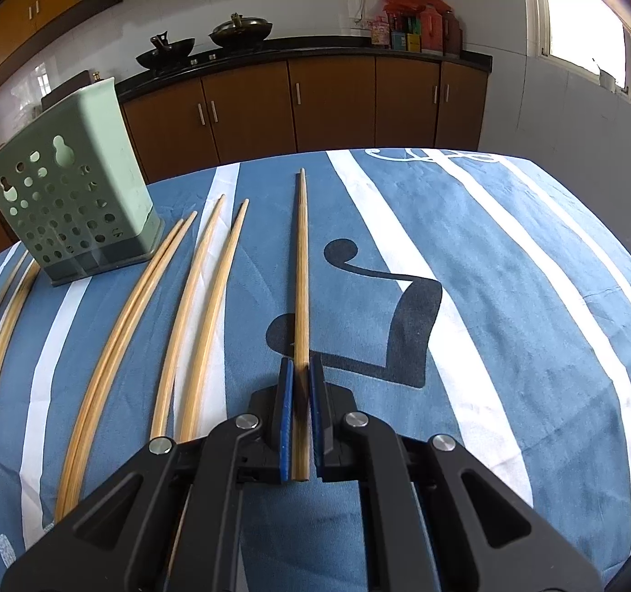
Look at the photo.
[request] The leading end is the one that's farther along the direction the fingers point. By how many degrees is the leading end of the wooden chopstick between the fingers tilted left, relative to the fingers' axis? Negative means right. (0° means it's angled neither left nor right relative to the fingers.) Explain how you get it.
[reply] Ends: upper (303, 168); lower (300, 480)
Axis, lower to upper (right, down, forward): x=-0.03, y=-0.75, z=0.66
Fingers: x=-0.05, y=-0.26, z=0.97
Result: 0
